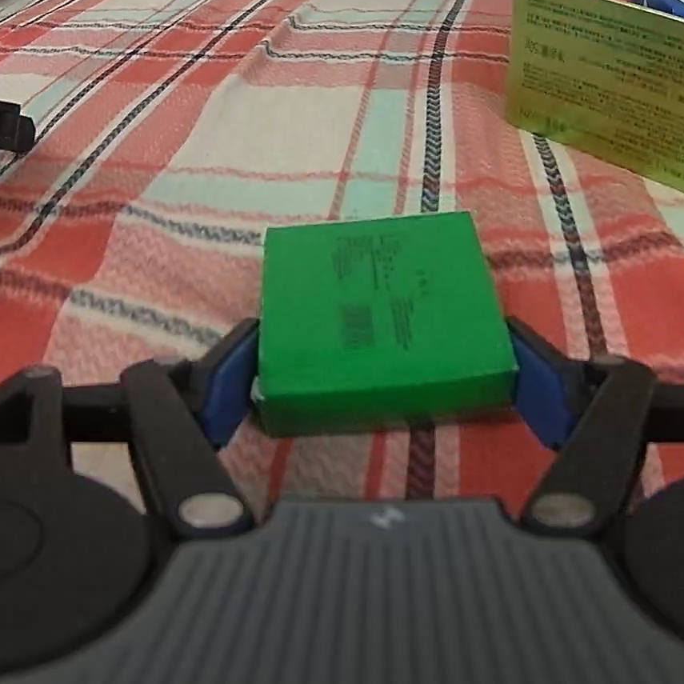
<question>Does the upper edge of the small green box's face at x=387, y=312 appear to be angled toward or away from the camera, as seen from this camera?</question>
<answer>away</answer>
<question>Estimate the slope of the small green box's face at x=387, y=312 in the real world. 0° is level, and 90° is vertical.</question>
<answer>4 deg</answer>
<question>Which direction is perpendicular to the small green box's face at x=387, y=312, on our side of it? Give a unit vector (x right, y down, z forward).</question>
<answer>(-0.09, -0.60, -0.80)</answer>
